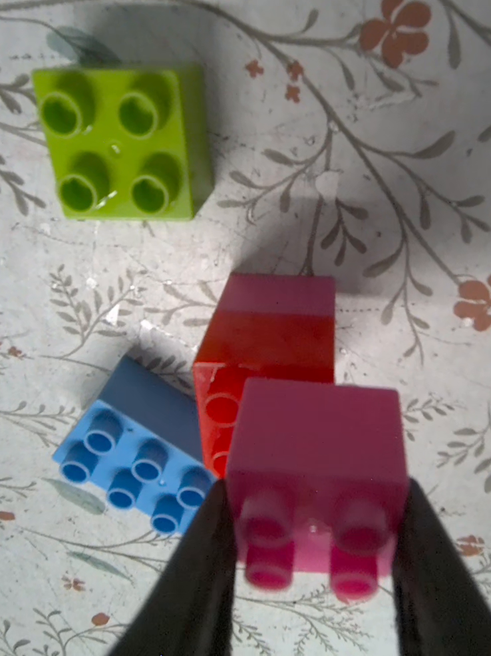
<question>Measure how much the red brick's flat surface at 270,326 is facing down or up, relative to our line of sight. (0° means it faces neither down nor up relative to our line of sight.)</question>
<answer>up by 51°</answer>
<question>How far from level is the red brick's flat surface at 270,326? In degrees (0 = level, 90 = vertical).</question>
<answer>86°</answer>
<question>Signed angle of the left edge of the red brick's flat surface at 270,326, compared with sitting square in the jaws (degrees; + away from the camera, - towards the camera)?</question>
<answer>-1</answer>
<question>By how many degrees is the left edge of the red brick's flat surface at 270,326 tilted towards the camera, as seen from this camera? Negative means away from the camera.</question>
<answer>-3</answer>
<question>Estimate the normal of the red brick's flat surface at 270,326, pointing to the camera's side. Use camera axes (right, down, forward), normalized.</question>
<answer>(-0.06, -0.78, -0.62)</answer>
